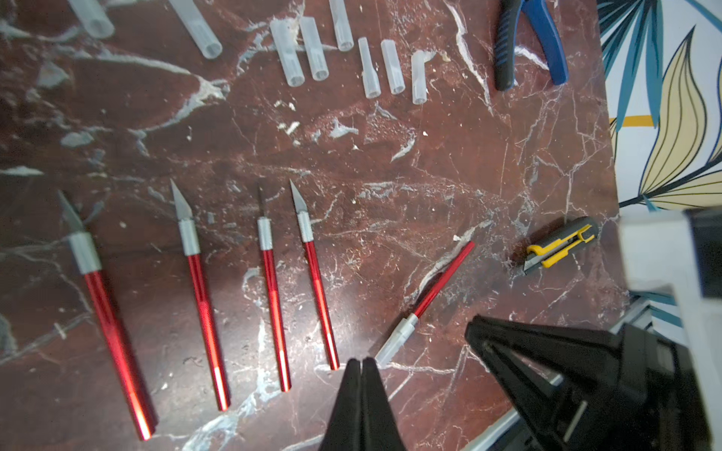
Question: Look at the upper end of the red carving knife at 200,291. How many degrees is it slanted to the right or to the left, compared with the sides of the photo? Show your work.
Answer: Ends: upper 177,179; lower 225,410
Result: 12° left.

